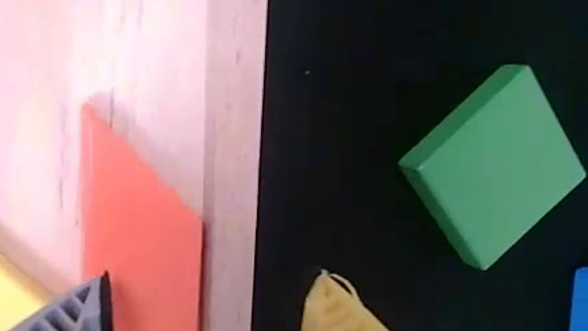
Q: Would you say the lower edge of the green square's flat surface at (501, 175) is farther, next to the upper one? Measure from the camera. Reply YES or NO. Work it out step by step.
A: Normal (right, down, forward): [0.44, 0.18, -0.88]
Result: YES
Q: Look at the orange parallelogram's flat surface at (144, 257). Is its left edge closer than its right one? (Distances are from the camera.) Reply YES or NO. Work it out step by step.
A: Normal (right, down, forward): [0.40, 0.17, -0.90]
Result: YES
